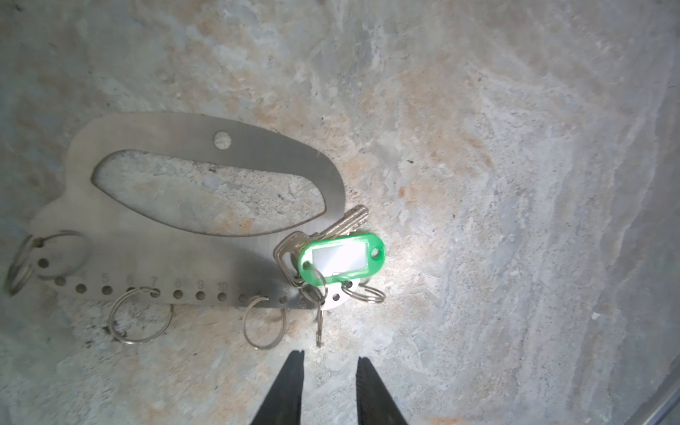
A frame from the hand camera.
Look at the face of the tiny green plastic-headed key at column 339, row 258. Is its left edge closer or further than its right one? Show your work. Normal (right, down, forward): x=0.32, y=0.14, z=-0.94
Result: Closer
